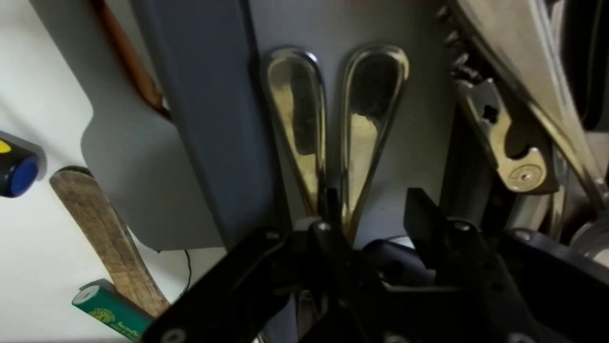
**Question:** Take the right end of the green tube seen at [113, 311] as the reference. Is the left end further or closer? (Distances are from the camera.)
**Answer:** Closer.

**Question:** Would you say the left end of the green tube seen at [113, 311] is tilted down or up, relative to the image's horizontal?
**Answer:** Up.

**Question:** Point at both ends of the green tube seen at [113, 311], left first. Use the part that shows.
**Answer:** [79, 291] and [146, 330]

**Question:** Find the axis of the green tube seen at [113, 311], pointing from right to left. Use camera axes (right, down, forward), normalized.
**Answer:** x=-0.51, y=-0.69, z=-0.52

